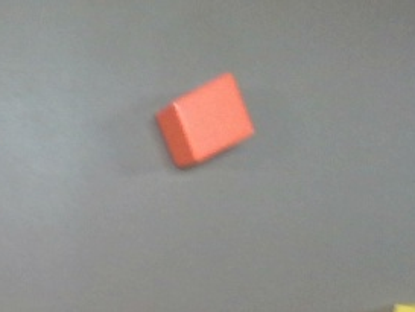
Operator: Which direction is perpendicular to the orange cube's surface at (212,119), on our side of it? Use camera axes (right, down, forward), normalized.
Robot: x=0.36, y=-0.02, z=-0.93
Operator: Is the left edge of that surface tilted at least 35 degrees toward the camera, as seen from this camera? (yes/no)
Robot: no
